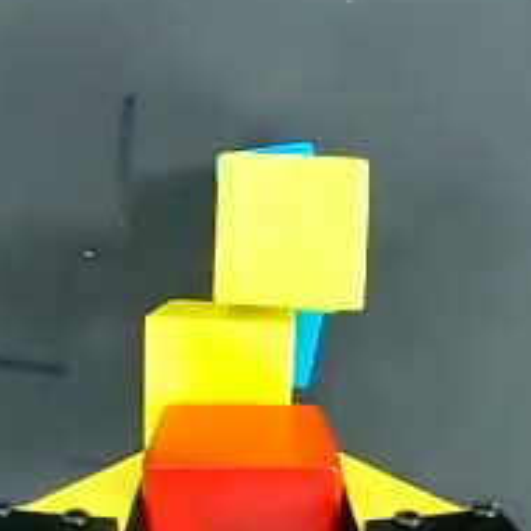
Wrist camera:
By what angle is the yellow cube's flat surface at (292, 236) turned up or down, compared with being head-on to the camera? down by 1°
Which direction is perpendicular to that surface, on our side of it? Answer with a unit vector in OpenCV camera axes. x=-0.01, y=0.06, z=-1.00
